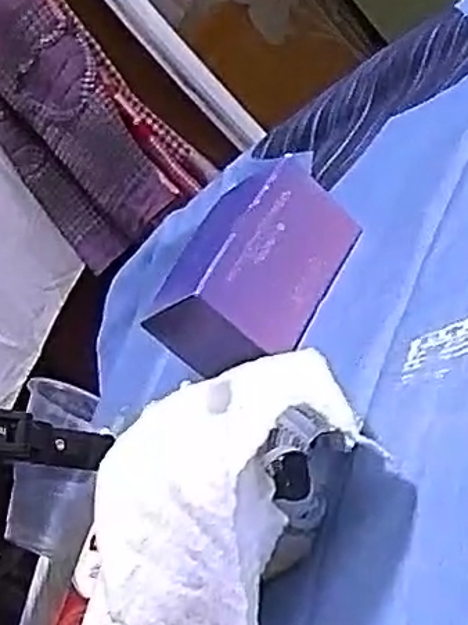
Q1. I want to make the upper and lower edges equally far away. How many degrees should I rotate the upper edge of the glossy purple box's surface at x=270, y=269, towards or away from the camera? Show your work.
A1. Normal (right, down, forward): (0.40, -0.15, -0.90)
Result: turn it 12° towards the camera

